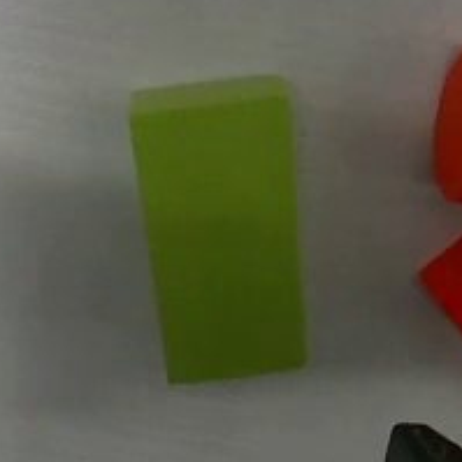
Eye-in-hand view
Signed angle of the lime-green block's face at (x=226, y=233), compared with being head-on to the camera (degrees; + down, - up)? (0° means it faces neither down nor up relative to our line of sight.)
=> 25
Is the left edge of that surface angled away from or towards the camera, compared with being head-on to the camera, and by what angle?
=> 6° towards the camera
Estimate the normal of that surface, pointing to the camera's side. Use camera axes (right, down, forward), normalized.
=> x=0.09, y=0.41, z=-0.91
